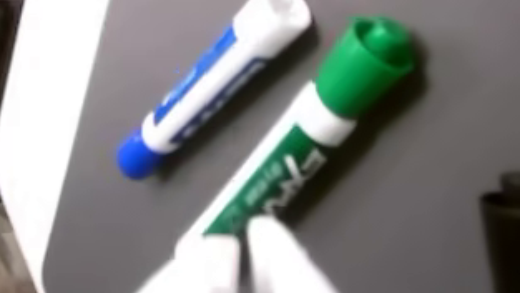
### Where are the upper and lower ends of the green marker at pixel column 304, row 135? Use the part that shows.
column 400, row 25 and column 202, row 253

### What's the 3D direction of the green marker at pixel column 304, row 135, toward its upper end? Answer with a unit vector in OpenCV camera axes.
(0.49, -0.57, -0.66)

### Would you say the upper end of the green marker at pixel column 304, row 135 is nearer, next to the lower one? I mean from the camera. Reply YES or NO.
YES

